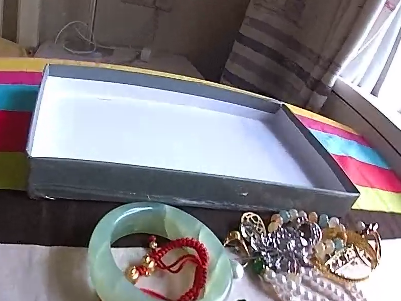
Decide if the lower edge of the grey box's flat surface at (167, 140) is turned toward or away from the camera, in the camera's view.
toward the camera
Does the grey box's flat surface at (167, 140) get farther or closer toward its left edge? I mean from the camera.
closer
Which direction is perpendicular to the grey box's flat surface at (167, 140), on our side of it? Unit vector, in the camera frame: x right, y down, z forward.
[0.34, -0.80, -0.49]
